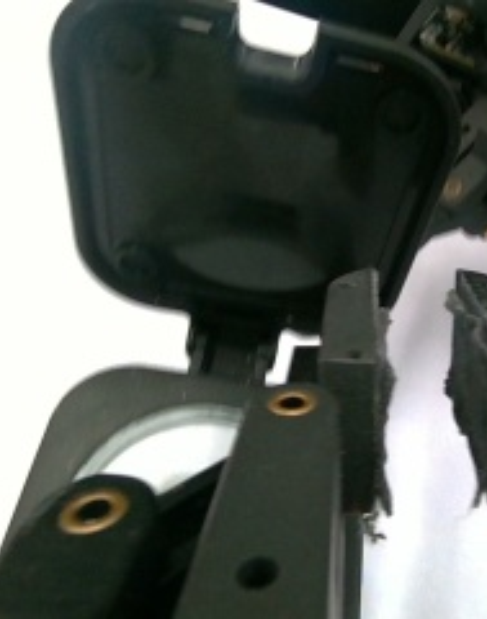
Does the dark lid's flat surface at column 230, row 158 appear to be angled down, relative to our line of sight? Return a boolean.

True

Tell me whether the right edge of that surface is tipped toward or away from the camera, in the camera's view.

Toward

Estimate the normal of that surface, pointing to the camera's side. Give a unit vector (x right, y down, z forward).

x=-0.14, y=0.67, z=-0.73

